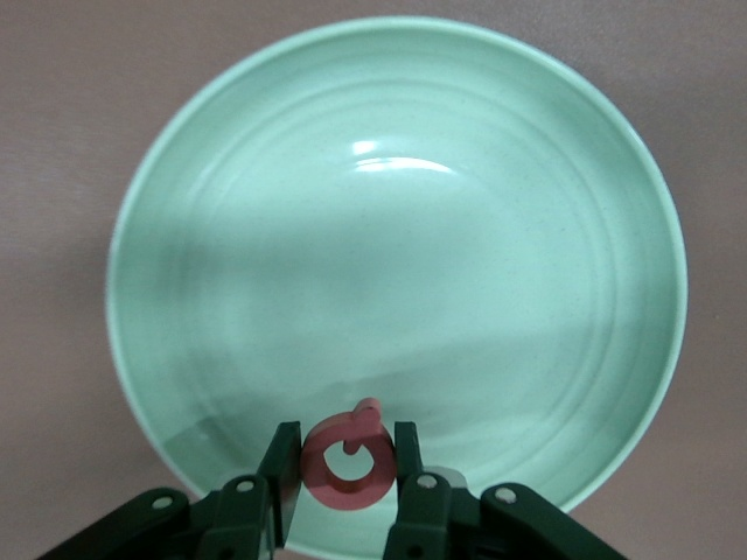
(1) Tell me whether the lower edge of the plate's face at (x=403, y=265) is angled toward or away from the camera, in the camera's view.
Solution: away
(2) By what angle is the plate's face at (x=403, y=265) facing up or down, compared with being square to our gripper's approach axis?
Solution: down by 8°
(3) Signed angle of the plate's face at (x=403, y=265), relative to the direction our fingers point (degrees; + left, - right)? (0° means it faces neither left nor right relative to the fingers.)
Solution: 1
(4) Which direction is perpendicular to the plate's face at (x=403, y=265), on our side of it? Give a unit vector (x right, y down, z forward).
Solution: [-0.01, 0.24, -0.97]
